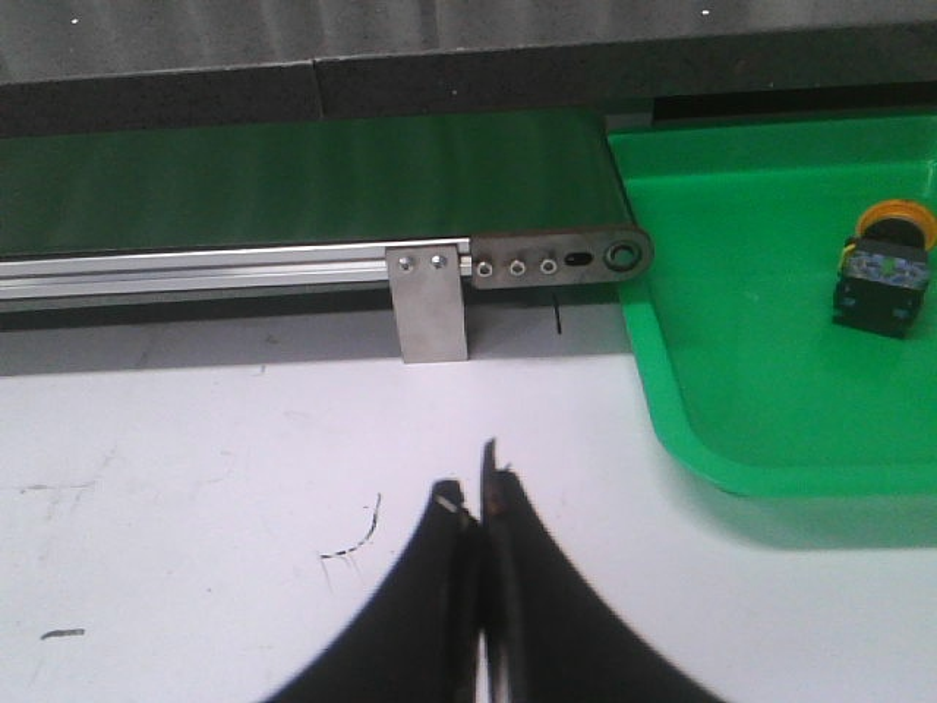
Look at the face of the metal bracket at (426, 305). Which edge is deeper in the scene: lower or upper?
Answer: the lower edge
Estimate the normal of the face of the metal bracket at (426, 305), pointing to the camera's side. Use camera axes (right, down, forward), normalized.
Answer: (0.00, 0.63, -0.78)
